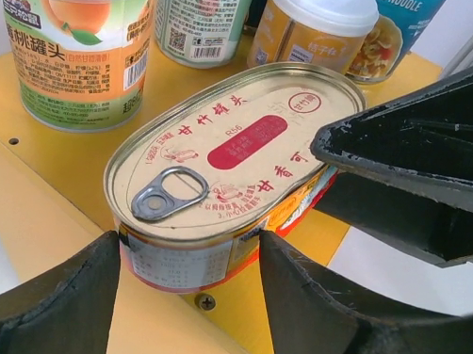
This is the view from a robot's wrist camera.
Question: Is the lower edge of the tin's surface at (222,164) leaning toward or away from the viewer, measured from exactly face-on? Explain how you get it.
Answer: Normal (right, down, forward): [0.19, -0.66, -0.73]
Result: Toward the viewer.

